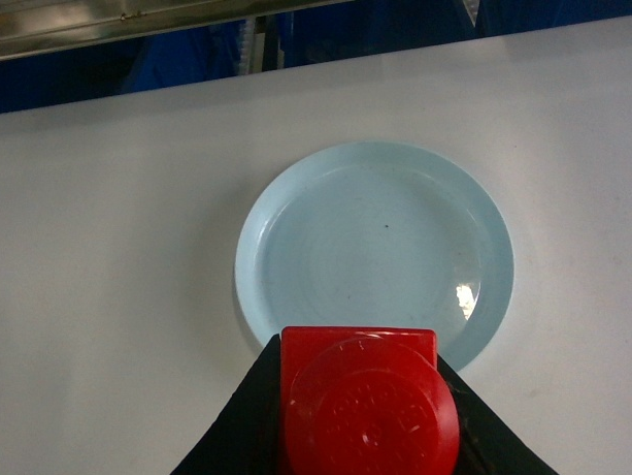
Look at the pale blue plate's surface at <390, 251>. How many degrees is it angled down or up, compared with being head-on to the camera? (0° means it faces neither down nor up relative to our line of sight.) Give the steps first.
Normal (right, down, forward): x=-0.12, y=-0.43, z=-0.89
Result: 24 deg up
